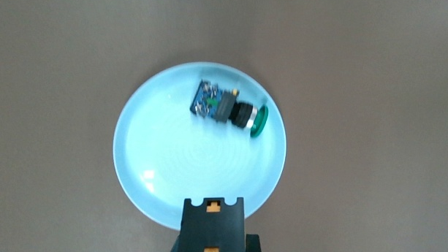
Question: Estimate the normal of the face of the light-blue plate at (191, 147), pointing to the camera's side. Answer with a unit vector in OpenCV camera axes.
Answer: [0.17, 0.15, -0.97]

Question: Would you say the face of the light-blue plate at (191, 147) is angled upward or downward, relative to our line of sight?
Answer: downward

